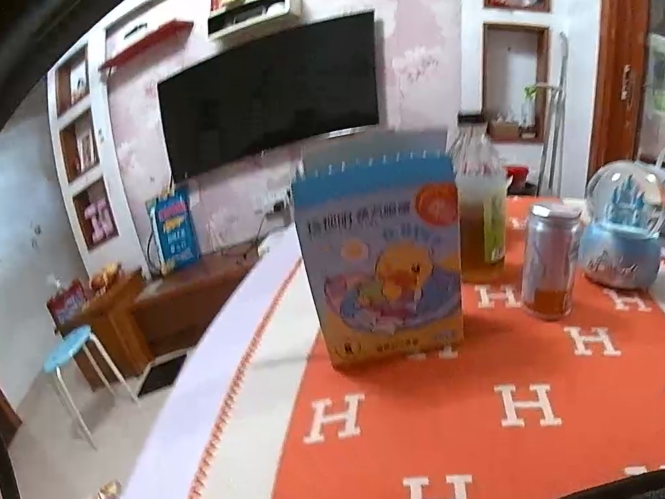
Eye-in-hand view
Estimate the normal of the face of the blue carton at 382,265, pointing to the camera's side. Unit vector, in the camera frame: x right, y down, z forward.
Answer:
[-0.01, 0.32, -0.95]
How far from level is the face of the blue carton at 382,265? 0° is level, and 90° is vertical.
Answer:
89°.
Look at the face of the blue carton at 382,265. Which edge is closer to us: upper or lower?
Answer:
The upper edge.
